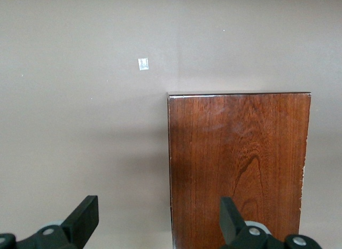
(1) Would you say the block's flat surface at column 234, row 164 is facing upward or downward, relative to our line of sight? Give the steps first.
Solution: Normal (right, down, forward): (0.05, 0.18, -0.98)
Result: down
